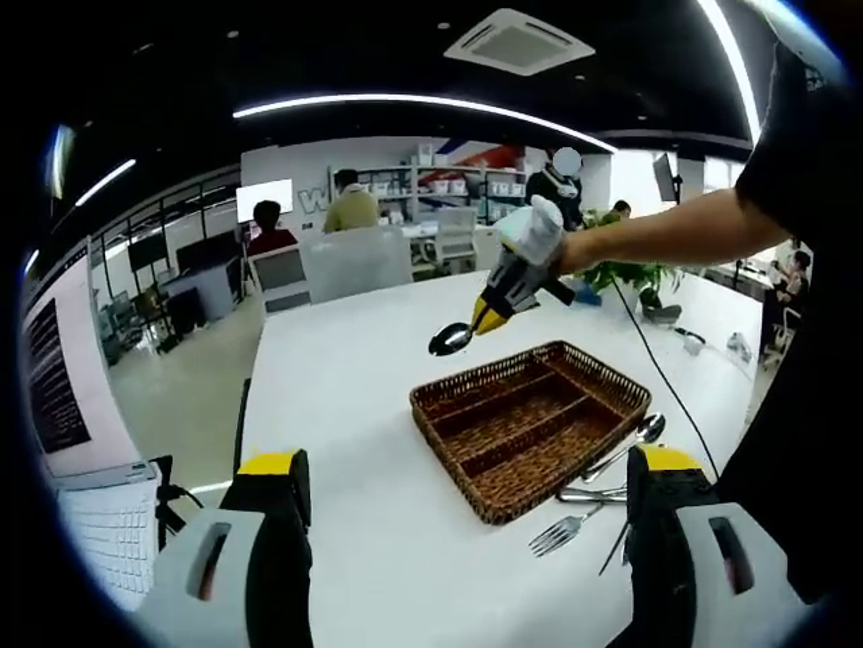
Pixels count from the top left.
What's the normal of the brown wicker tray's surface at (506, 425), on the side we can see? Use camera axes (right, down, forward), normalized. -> (-0.06, -0.90, -0.43)
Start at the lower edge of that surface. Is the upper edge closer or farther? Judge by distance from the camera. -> farther
